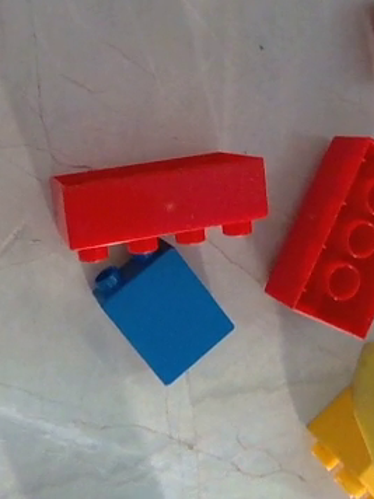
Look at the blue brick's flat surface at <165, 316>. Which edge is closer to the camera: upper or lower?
the upper edge
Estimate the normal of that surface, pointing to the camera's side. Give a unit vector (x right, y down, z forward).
[0.35, 0.23, -0.91]
